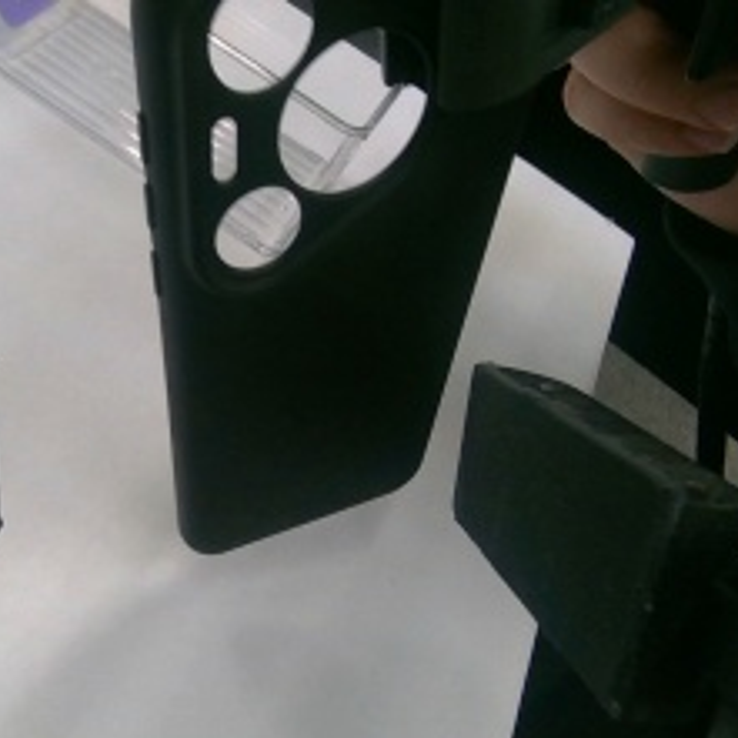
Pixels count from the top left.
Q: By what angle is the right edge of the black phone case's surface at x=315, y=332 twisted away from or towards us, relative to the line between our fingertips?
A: 20° away from us
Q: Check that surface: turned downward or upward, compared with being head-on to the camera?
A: downward
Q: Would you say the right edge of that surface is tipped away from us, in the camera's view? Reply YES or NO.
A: YES
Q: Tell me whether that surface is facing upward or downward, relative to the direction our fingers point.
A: downward
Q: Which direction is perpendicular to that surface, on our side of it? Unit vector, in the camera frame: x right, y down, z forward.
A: (0.51, 0.65, -0.56)
